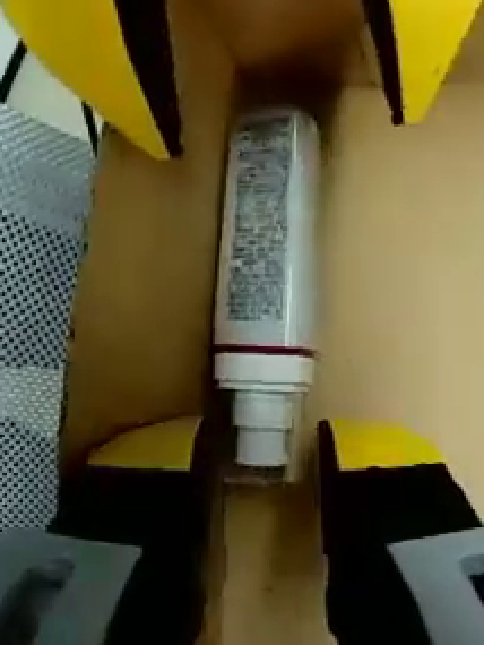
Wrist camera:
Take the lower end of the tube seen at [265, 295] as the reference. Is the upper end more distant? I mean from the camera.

yes

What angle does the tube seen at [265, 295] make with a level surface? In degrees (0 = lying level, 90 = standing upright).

1°

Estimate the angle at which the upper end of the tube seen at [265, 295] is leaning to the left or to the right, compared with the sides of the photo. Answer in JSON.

{"direction": "right", "degrees": 3}

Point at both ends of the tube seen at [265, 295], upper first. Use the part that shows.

[273, 106] and [257, 482]

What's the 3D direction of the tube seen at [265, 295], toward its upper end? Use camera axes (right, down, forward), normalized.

[0.05, -0.99, 0.12]

